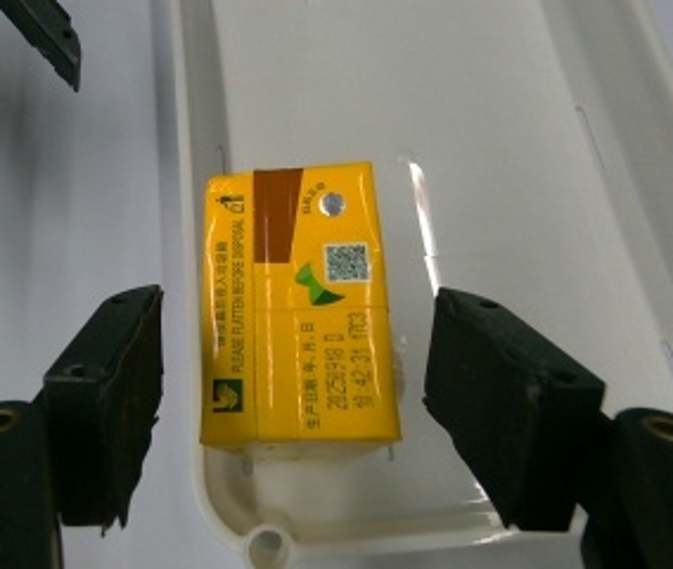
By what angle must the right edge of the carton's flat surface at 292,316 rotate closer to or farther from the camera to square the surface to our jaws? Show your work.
Normal (right, down, forward): [0.08, -0.36, -0.93]
Line between the fingertips: [0.98, 0.01, 0.18]
Result: Turn it 5° farther from the camera
